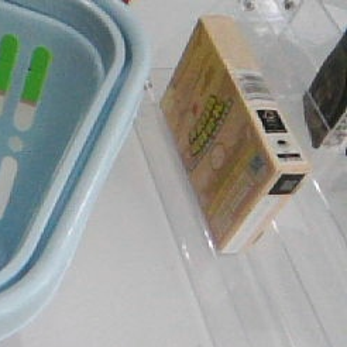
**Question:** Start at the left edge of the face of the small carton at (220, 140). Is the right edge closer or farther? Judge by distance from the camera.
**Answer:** Closer

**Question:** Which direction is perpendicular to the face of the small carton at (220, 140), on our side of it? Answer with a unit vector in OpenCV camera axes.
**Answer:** x=-0.89, y=-0.02, z=-0.45

